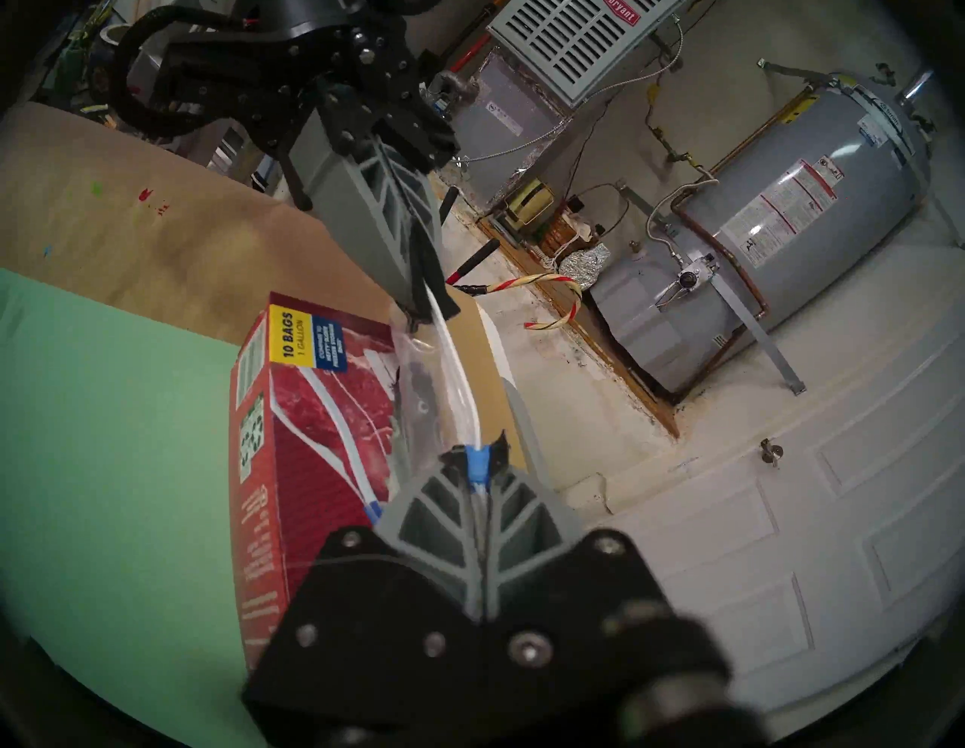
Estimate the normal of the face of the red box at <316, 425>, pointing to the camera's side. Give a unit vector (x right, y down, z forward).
(0.61, -0.50, -0.61)
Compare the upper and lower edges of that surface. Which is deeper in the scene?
The upper edge.
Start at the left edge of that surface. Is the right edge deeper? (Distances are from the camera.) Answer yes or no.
Yes.
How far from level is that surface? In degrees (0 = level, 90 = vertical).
7°.
